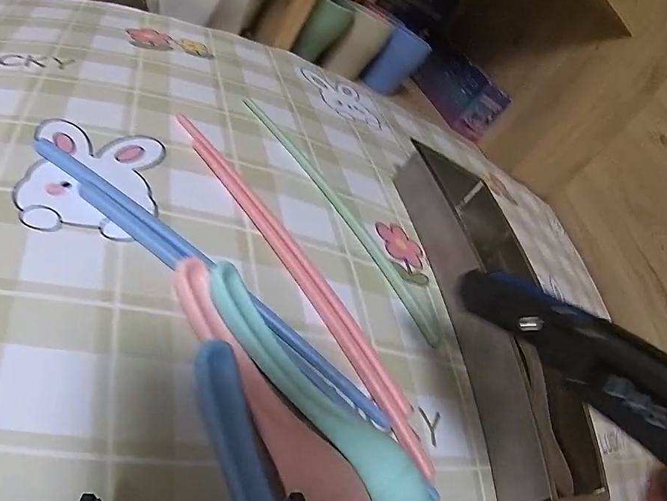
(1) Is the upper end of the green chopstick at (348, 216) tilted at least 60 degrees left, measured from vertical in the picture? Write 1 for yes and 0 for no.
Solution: 0
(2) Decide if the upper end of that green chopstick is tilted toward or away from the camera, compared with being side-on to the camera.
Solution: away
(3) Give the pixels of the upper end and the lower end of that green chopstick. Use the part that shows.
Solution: (243, 98) and (439, 344)
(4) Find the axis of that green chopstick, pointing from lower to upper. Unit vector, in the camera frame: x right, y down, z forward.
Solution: (-0.56, -0.76, 0.33)
